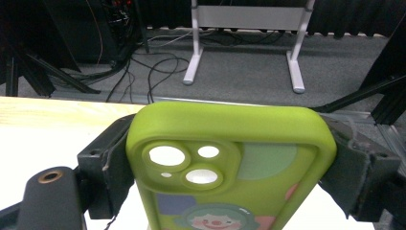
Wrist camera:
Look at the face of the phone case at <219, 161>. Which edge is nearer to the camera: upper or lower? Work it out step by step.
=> Normal (right, down, forward): (0.01, 0.61, -0.79)
Result: upper
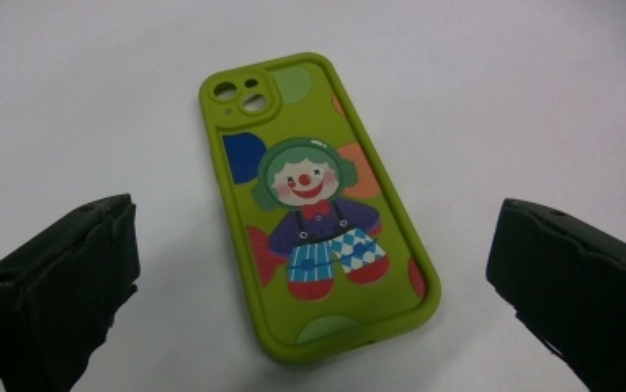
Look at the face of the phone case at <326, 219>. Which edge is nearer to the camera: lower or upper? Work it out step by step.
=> Normal (right, down, forward): (0.04, -0.46, -0.89)
Result: lower
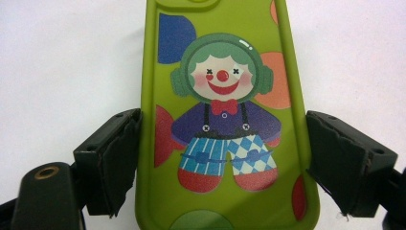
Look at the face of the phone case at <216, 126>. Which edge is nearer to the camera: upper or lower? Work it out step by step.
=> Normal (right, down, forward): (0.04, -0.27, -0.96)
Result: lower
